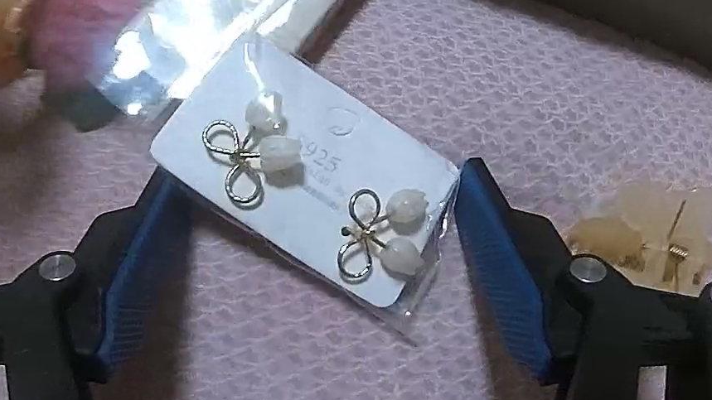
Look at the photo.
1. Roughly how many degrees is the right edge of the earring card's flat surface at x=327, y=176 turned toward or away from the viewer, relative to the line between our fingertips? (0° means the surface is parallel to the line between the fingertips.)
Away from the viewer by 7 degrees.
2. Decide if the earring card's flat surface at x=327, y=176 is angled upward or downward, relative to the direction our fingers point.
Upward.
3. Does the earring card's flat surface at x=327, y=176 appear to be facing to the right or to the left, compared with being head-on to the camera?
To the right.
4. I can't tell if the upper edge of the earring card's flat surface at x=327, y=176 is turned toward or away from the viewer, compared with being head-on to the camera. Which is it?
Away from the viewer.
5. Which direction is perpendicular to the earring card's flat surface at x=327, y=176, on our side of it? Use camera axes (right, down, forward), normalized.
x=0.19, y=-0.10, z=-0.98
